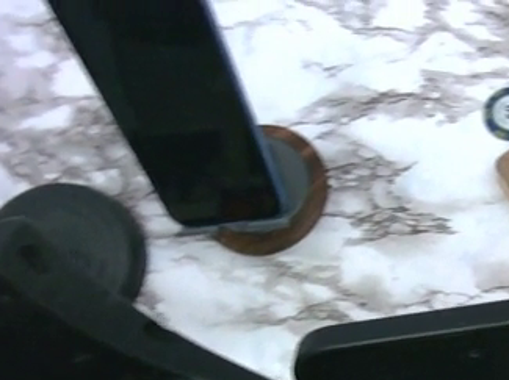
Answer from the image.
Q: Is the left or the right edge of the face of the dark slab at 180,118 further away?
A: Left.
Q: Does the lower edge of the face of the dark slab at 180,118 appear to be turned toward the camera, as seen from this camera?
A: No.
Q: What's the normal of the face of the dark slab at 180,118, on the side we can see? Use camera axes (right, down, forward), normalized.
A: [-0.22, 0.53, -0.82]
